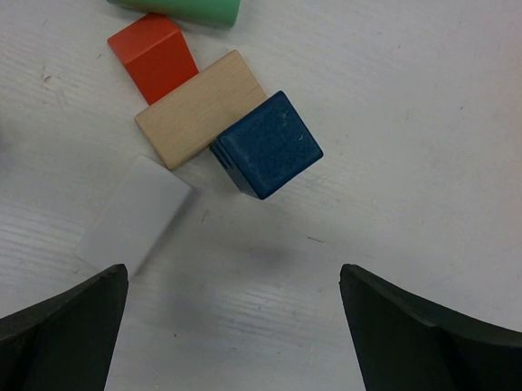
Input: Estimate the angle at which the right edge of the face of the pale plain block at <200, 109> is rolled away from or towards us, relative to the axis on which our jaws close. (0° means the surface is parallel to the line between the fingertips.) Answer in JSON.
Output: {"direction": "away", "degrees": 8}
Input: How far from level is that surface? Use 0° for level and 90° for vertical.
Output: 1 degree.
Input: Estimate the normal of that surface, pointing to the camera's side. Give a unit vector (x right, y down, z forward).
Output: x=0.19, y=0.06, z=-0.98
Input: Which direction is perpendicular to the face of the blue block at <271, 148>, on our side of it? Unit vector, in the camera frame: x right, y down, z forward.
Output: x=0.18, y=0.06, z=-0.98
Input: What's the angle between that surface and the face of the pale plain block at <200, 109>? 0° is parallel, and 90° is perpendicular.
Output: 1 degree.
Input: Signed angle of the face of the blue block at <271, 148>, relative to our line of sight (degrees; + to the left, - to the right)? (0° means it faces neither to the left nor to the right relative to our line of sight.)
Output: -12
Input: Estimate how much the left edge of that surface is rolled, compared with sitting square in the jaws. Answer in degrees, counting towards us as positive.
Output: 7
